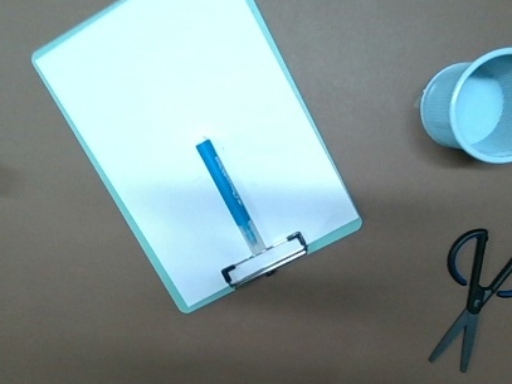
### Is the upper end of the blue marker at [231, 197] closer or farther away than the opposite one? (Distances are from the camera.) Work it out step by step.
Ends: upper [201, 141]; lower [260, 252]
Axis, lower to upper (right, down, forward): [-0.45, -0.88, -0.16]
Result: Closer.

